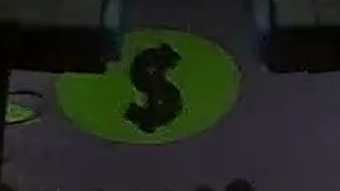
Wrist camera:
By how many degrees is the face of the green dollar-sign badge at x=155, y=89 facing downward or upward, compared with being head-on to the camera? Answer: 8° down
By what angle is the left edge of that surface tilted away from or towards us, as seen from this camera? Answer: 8° towards
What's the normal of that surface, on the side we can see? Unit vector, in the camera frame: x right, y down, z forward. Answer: x=0.15, y=0.14, z=-0.98
